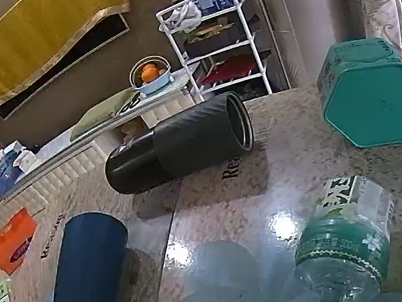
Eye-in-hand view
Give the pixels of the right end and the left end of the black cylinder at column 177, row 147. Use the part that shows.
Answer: column 249, row 118 and column 109, row 183
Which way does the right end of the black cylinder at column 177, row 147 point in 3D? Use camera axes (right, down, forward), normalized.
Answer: x=0.84, y=-0.34, z=-0.42
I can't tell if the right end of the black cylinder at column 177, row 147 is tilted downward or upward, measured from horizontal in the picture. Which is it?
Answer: Upward
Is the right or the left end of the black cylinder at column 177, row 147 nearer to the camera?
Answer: The right end
